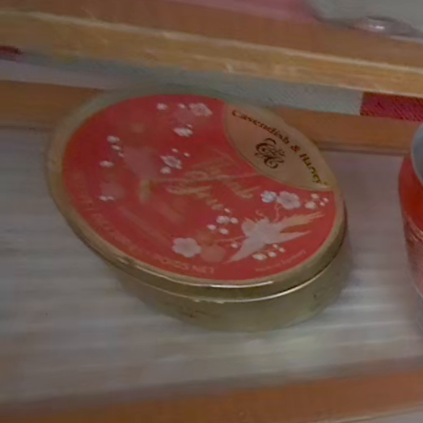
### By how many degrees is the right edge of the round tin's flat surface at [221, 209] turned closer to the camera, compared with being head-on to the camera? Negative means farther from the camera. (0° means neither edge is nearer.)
12

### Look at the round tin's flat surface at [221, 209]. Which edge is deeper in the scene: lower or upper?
The upper edge

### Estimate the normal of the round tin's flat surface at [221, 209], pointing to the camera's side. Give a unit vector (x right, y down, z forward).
x=-0.18, y=-0.57, z=-0.80

